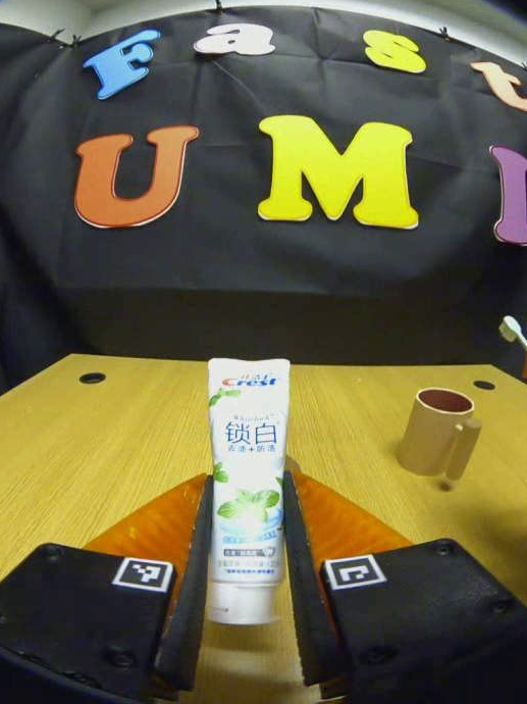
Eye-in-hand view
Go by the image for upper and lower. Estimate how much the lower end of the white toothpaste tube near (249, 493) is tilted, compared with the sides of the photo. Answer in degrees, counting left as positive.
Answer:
0
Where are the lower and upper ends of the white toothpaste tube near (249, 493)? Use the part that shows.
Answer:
(250, 624) and (249, 358)
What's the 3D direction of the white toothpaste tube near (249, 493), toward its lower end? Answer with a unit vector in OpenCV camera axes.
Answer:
x=0.02, y=0.90, z=-0.44
